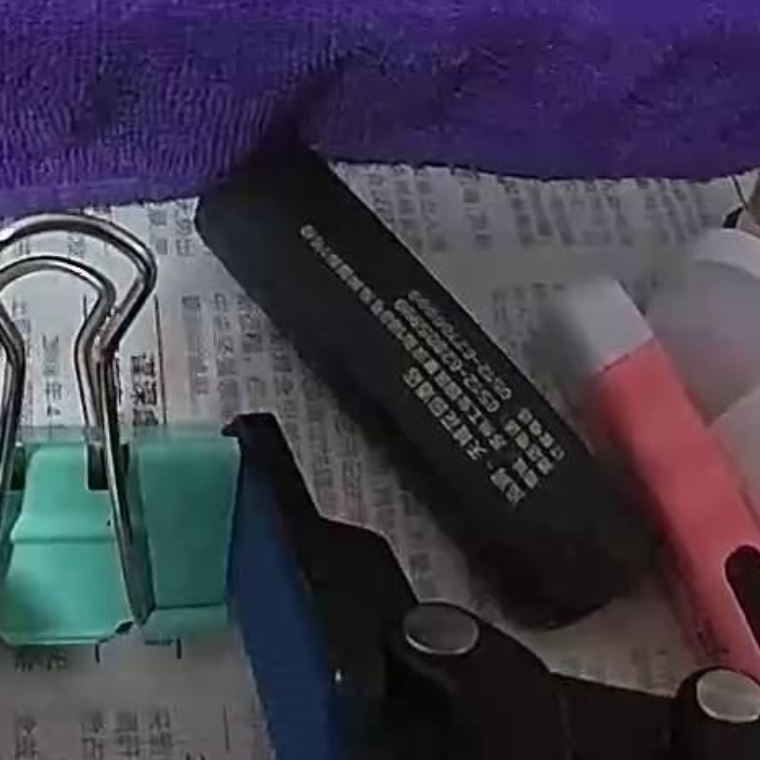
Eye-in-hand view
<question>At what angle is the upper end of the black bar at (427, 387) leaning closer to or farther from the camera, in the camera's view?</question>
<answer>3 degrees farther.</answer>
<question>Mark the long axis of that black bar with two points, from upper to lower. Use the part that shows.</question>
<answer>(229, 170) and (617, 607)</answer>
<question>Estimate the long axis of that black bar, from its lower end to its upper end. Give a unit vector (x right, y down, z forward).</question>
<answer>[-0.67, -0.74, 0.09]</answer>
